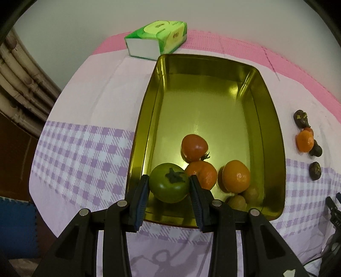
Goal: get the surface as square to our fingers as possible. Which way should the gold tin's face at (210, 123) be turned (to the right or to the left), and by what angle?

Turn it right by 5°.

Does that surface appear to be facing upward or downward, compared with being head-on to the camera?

Up.

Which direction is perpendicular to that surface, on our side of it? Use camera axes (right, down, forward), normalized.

(-0.05, -0.37, -0.93)

